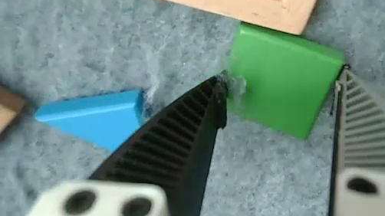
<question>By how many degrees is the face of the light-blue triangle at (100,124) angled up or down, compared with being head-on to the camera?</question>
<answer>Down by 46°.</answer>
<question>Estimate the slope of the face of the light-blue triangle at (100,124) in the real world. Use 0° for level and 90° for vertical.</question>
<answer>3°.</answer>
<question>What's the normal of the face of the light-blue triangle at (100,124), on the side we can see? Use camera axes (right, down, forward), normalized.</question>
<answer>(-0.03, 0.68, -0.74)</answer>
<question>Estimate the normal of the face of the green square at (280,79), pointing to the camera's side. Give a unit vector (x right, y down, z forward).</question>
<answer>(-0.10, 0.62, -0.78)</answer>
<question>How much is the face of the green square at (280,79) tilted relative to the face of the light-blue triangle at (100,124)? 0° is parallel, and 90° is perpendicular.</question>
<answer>6°.</answer>
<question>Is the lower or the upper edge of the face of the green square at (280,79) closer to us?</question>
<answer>The upper edge.</answer>
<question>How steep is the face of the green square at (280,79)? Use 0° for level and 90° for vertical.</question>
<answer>4°.</answer>
